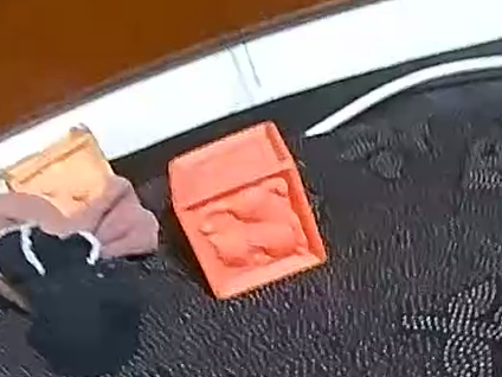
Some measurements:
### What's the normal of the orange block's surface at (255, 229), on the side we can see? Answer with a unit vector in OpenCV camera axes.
[0.11, 0.38, -0.92]

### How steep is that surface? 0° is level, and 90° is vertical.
89°

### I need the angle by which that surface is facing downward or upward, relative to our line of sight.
downward by 26°

